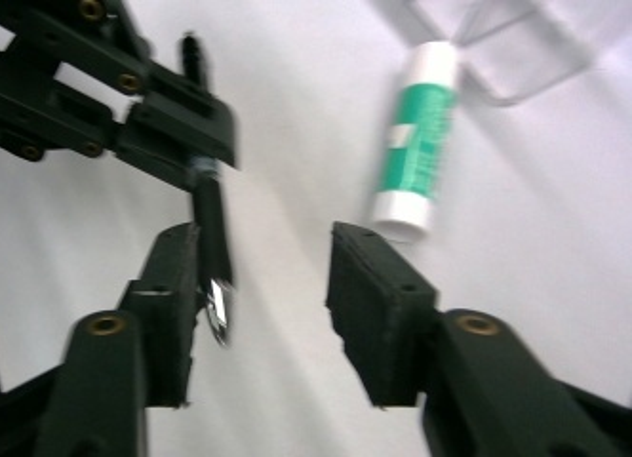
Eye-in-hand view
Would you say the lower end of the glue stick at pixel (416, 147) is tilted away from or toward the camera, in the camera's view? toward the camera
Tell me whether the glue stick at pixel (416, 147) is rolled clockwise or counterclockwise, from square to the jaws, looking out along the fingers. clockwise
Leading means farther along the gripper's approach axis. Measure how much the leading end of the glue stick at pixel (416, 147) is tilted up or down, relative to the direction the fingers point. up by 56°
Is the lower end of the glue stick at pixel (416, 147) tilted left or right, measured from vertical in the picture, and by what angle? left by 12°
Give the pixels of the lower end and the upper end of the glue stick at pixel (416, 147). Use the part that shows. (396, 241) and (439, 42)
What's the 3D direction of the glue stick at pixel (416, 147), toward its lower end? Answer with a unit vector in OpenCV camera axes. (-0.25, 0.92, -0.32)
